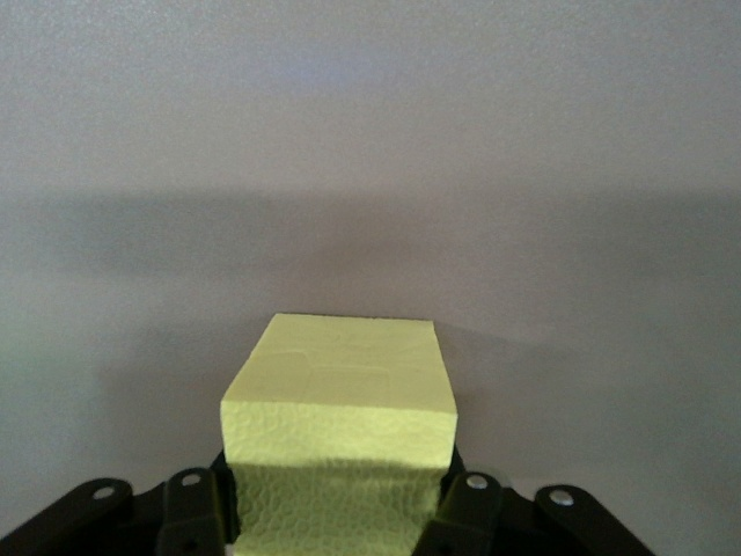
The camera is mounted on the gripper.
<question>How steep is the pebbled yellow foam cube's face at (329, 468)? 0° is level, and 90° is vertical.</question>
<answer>9°</answer>
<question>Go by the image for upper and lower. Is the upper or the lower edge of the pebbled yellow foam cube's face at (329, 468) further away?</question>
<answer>Lower</answer>
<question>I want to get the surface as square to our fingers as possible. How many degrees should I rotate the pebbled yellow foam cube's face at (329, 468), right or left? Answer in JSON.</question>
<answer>{"turn": "left", "degrees": 1}</answer>
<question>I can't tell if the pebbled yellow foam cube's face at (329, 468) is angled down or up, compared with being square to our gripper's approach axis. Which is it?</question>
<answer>Down</answer>
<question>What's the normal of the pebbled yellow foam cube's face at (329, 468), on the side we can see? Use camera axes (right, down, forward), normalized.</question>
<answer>(0.01, 0.25, -0.97)</answer>
